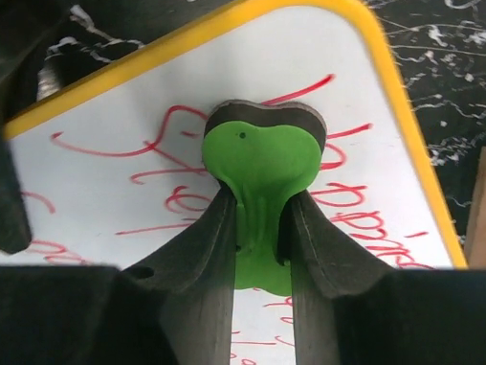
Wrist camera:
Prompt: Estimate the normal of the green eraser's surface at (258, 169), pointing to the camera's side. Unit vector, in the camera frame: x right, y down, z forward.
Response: x=-0.19, y=0.55, z=-0.82

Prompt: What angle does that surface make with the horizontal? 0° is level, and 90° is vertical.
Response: 29 degrees

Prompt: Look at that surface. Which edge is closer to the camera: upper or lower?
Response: the upper edge

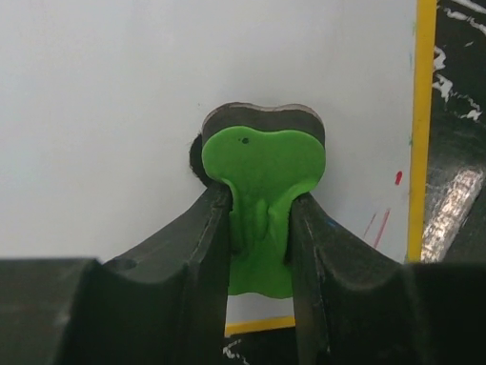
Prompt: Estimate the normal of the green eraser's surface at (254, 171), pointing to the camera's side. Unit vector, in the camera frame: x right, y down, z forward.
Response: x=-0.04, y=0.41, z=-0.91

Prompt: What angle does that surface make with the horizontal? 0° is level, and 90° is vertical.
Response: 34 degrees

